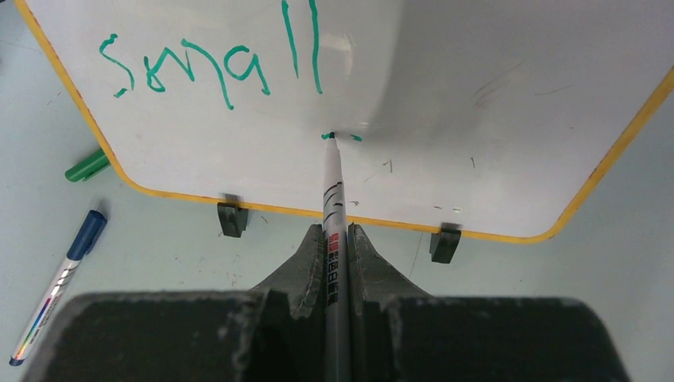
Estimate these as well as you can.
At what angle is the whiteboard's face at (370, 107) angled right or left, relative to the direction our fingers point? 9° left
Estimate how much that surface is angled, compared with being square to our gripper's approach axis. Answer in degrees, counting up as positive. 5
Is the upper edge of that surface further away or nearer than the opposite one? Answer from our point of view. nearer
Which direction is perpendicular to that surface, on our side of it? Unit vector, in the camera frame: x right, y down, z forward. (-0.16, 0.70, -0.70)
